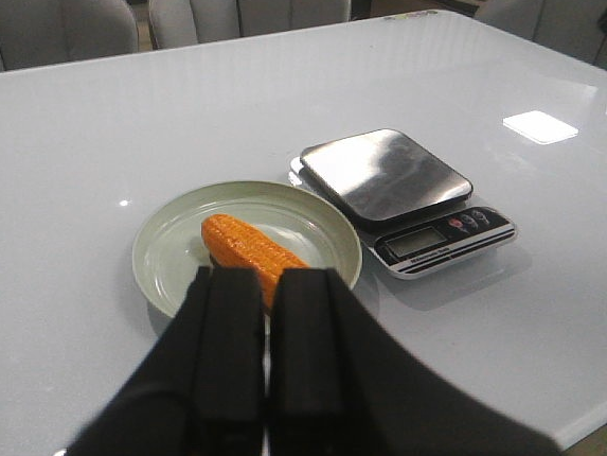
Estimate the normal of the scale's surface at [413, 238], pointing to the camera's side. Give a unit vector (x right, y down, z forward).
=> [0.11, -0.71, -0.70]
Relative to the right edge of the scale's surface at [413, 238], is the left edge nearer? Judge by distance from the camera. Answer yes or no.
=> yes
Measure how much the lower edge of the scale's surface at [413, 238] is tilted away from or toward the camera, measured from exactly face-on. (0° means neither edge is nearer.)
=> 46 deg toward
